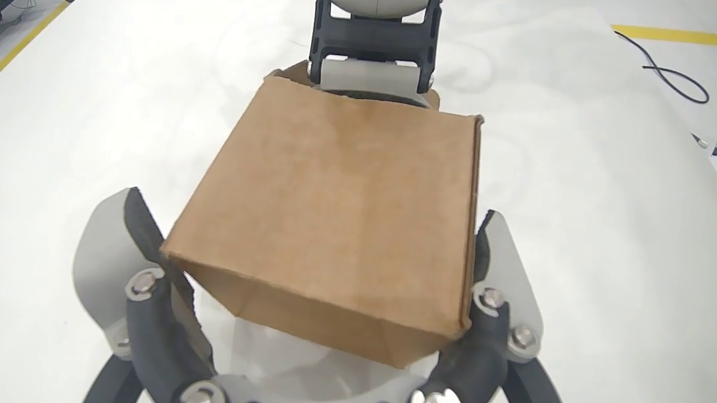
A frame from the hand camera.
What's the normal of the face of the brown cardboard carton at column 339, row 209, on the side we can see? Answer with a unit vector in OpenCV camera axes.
[0.11, -0.50, -0.86]

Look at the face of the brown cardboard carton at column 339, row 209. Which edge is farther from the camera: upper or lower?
The upper edge.

